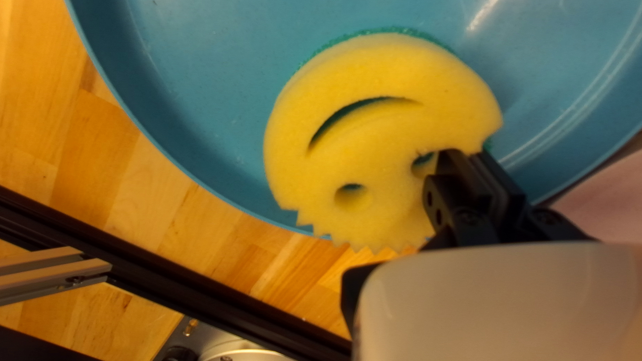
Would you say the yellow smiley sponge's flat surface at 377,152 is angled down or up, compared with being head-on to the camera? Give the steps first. Normal (right, down, forward): [0.00, 0.57, -0.82]
Result: Down
